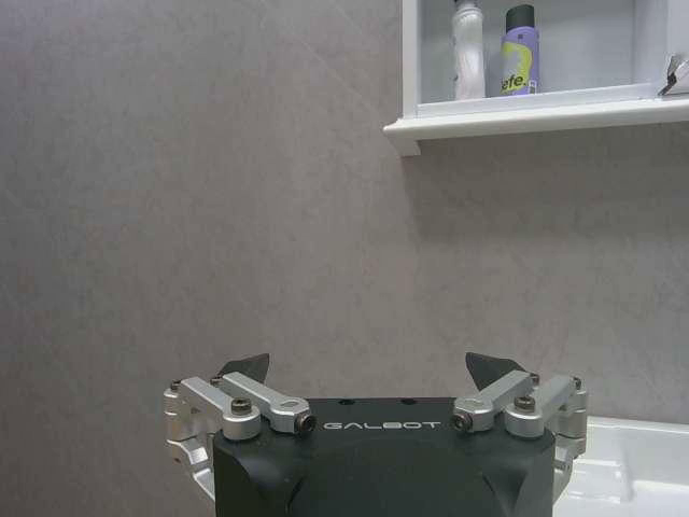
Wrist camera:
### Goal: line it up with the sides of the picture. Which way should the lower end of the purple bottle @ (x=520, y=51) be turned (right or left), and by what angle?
turn it right by 1°

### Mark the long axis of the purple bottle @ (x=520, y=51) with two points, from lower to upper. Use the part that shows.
(x=519, y=94) and (x=521, y=5)

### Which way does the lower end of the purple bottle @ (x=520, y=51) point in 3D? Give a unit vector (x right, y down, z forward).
x=-0.03, y=1.00, z=-0.01

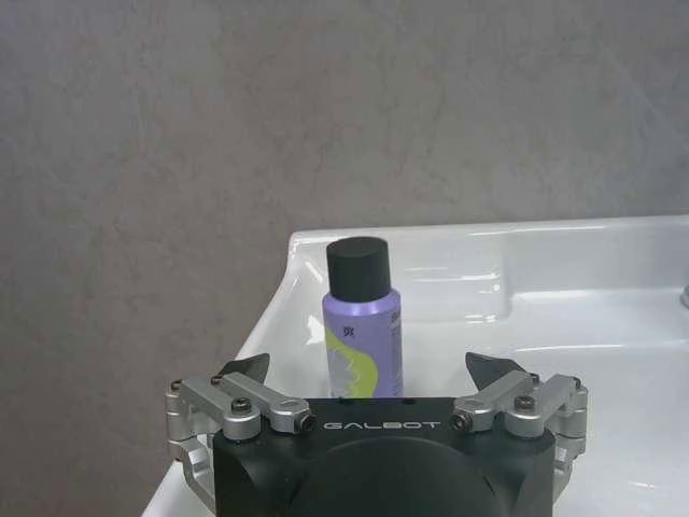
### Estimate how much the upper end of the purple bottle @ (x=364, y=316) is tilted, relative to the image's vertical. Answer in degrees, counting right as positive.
-8

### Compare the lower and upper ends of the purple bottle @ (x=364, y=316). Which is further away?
lower

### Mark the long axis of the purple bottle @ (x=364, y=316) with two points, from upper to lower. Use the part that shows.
(x=353, y=237) and (x=375, y=399)

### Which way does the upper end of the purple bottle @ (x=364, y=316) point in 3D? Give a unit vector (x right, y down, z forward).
x=-0.14, y=-0.96, z=-0.22

